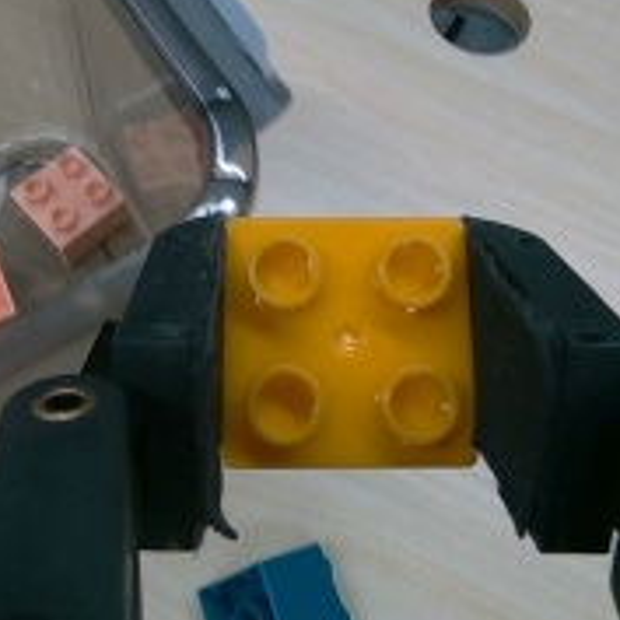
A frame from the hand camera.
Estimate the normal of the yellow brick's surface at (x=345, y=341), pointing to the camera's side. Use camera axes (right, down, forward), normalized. x=0.02, y=-0.10, z=-0.99
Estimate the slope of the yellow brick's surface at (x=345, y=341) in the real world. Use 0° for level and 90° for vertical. 16 degrees
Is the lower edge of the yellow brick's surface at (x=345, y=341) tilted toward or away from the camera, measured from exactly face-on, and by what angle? 4 degrees toward the camera
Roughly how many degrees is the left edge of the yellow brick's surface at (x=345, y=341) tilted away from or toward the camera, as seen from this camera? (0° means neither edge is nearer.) 4 degrees toward the camera
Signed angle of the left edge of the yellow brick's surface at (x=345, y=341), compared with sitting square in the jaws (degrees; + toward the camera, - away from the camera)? -2
